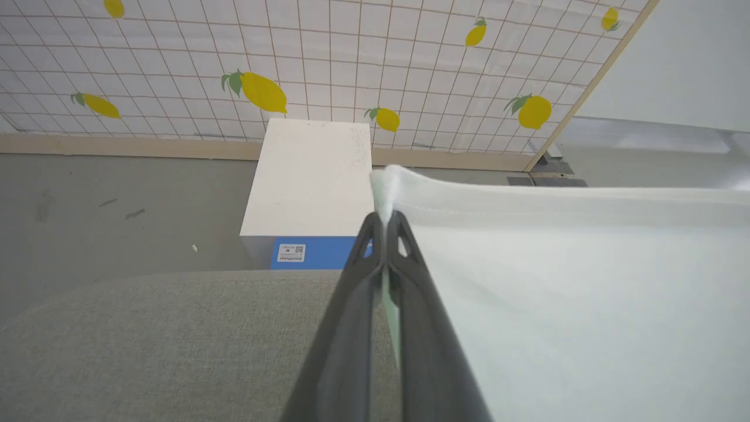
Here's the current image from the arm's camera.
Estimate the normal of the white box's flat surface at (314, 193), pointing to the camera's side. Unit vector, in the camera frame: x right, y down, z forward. (0.10, -0.55, -0.83)
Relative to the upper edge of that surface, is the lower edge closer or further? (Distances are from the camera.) Closer
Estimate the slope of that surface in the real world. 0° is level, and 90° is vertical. 6°
